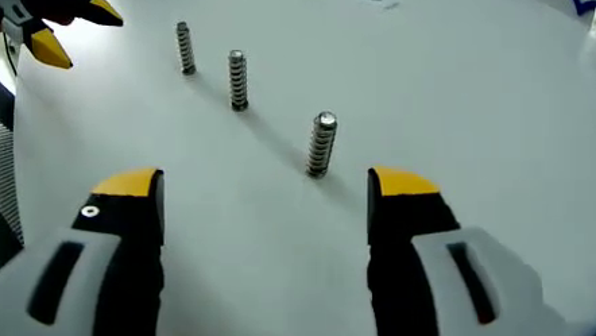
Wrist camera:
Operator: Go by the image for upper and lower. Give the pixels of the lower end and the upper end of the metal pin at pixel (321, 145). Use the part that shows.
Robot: (314, 177) and (328, 112)
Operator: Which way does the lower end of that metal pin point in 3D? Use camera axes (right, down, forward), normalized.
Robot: (-0.08, 0.58, 0.81)
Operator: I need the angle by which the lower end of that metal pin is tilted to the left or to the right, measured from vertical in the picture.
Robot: 12 degrees left
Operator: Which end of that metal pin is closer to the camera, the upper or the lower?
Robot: upper
